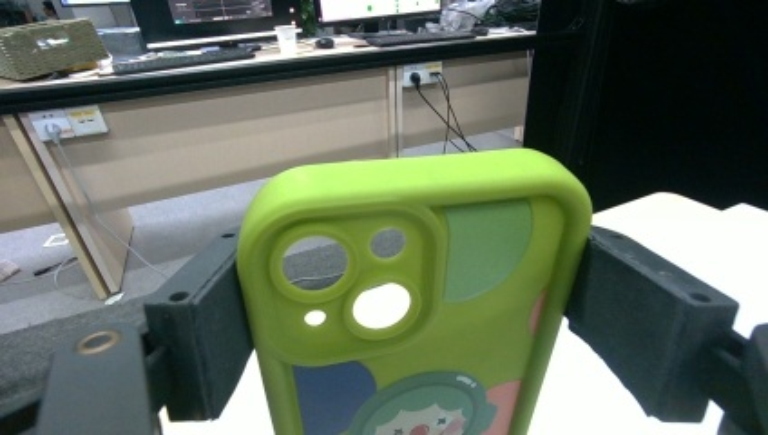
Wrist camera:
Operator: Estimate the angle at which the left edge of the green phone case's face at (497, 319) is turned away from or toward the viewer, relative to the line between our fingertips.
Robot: Toward by 10°
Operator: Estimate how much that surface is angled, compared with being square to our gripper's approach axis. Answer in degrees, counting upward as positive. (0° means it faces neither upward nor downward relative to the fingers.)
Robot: -6
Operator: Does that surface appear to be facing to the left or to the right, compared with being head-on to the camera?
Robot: Right
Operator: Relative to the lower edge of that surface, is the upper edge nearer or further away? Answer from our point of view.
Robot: Nearer
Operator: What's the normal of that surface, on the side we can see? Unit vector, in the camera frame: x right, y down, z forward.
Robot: x=0.18, y=0.40, z=-0.90
